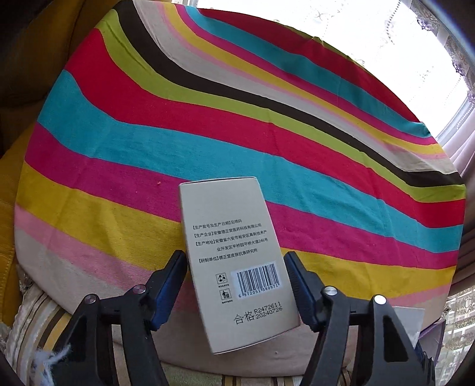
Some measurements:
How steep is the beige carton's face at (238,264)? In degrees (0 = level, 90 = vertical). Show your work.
Normal (right, down, forward): x=0.16, y=-0.52, z=-0.84
Up: x=0.22, y=-0.52, z=-0.83
Result: 4 deg.

